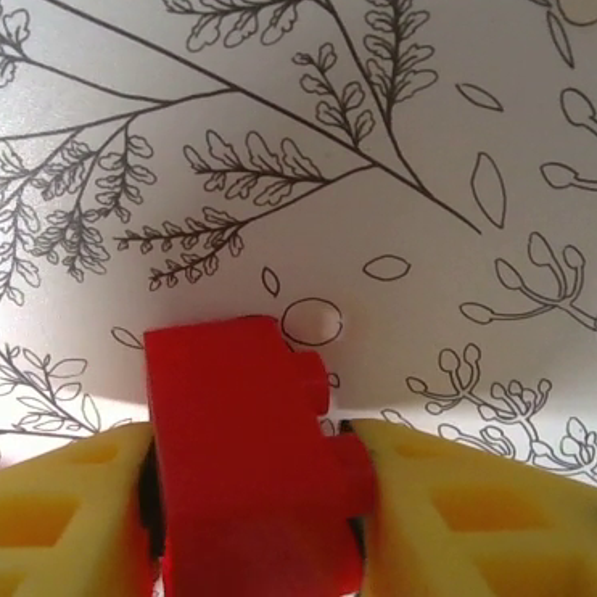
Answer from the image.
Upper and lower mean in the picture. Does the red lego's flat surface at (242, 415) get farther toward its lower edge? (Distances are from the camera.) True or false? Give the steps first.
Normal (right, down, forward): [-0.01, -0.77, -0.63]
Result: false

